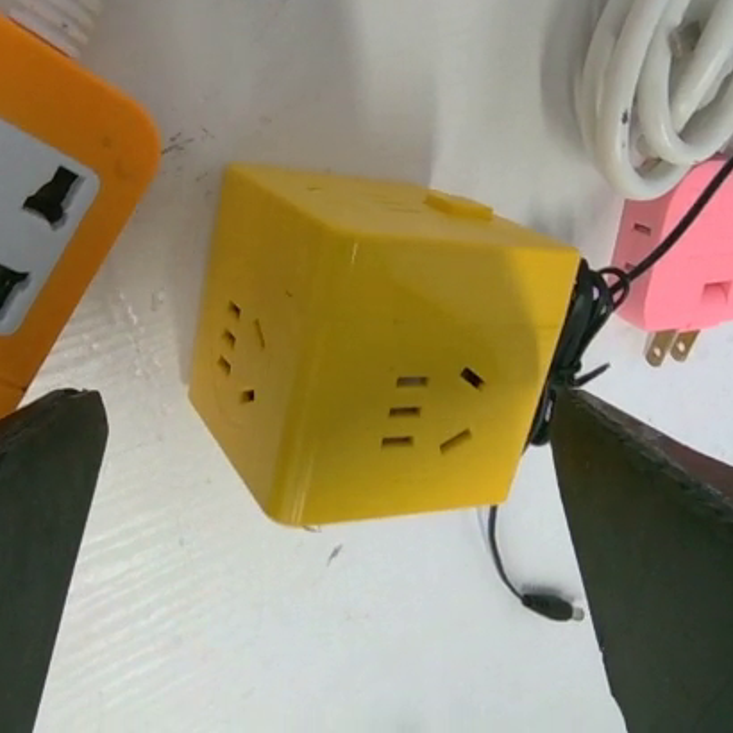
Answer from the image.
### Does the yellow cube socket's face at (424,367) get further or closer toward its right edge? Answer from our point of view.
further

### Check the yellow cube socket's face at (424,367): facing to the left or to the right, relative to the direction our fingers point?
right

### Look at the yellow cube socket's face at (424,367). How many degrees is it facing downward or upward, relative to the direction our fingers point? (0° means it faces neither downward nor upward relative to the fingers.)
29° up

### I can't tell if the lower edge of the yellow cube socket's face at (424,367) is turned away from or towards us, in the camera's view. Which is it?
away

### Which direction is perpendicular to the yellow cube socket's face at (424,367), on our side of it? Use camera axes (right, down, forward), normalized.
x=0.45, y=0.39, z=-0.80

